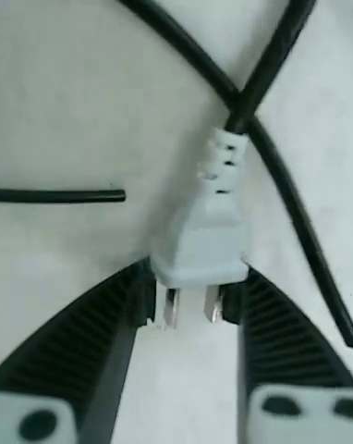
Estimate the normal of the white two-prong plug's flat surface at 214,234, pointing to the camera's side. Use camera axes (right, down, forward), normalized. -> x=0.20, y=0.38, z=-0.90
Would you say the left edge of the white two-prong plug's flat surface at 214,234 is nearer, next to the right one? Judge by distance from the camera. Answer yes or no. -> yes
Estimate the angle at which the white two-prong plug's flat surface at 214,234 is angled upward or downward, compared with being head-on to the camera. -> down by 25 degrees
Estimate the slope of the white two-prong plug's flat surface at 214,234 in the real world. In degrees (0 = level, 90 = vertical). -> 12 degrees
